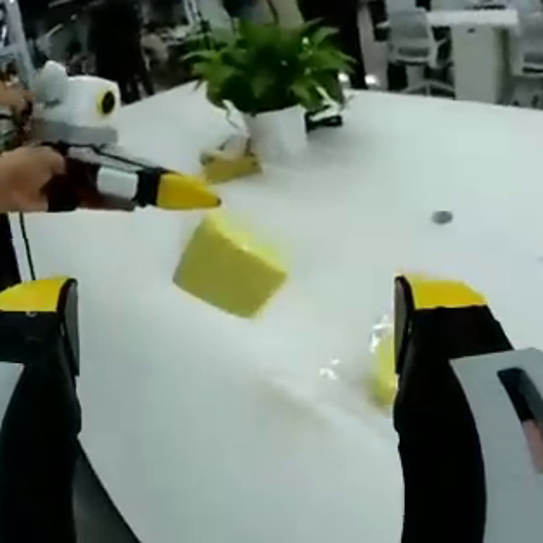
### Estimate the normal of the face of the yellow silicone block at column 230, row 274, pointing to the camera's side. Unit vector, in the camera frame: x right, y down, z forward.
[-0.12, 0.38, -0.92]

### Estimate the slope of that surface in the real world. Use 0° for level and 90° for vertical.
70°

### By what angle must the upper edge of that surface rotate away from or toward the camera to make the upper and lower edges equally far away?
Turn it 23° away from the camera

